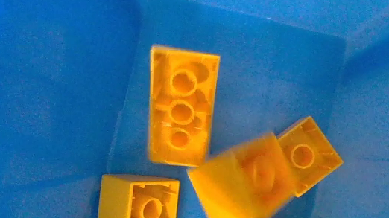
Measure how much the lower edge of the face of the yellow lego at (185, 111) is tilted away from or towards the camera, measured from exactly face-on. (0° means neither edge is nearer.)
Towards the camera by 7°
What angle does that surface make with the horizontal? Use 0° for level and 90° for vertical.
1°
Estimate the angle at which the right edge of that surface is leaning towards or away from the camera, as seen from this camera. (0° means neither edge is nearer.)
Towards the camera by 4°
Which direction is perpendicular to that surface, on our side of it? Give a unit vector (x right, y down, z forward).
x=-0.04, y=-0.13, z=-0.99
